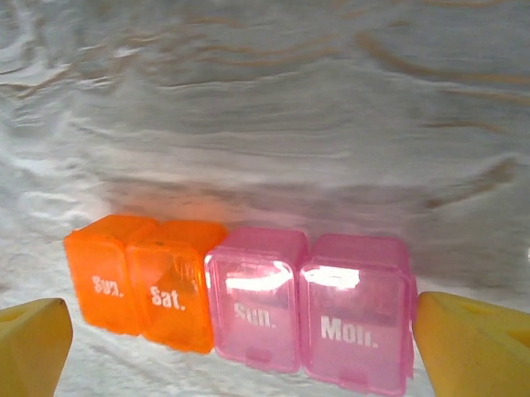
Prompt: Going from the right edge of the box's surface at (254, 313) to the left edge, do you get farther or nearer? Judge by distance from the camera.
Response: farther

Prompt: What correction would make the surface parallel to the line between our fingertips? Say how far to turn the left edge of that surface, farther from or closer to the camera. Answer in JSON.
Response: {"turn": "closer", "degrees": 22}

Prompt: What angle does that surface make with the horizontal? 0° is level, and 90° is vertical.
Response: 2°

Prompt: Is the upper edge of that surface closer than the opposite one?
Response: yes

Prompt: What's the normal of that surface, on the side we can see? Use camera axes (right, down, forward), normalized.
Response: (-0.30, 0.31, -0.90)

